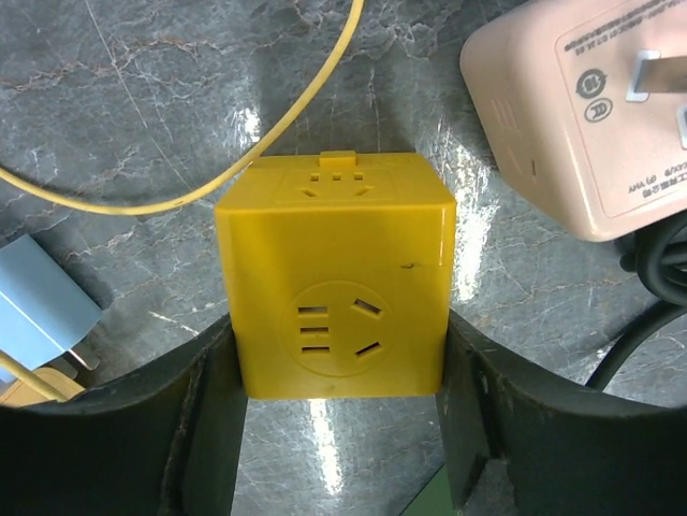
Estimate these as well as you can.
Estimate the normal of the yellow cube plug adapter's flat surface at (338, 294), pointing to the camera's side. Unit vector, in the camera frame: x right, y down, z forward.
[-0.01, 0.39, -0.92]
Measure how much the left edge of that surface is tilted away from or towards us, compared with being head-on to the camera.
away by 1°
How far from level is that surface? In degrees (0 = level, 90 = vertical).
3°
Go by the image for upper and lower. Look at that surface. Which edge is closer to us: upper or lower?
upper
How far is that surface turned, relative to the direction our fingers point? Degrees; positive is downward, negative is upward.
-27
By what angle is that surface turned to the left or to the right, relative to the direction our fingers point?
right by 1°
